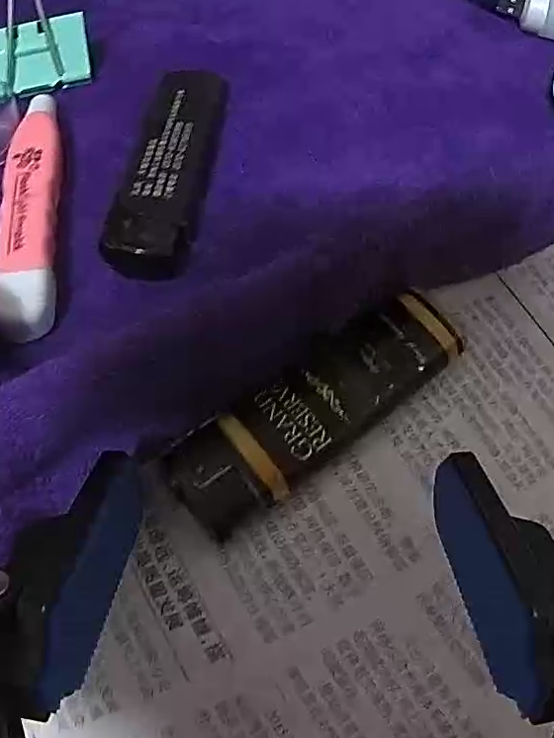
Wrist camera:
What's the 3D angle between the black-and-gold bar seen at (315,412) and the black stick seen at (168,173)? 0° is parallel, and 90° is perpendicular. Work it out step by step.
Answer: Ends: right (442,312); left (184,509)
Axis, left to right (right, down, forward): x=0.77, y=-0.55, z=0.34
Other ends: upper (202,69); lower (136,279)
Other axis, lower to upper: x=0.10, y=-0.88, z=0.46
Result: 45 degrees
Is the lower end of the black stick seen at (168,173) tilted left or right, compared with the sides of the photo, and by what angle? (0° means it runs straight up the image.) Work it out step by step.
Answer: Ends: lower (136,279); upper (202,69)
Result: 18 degrees left
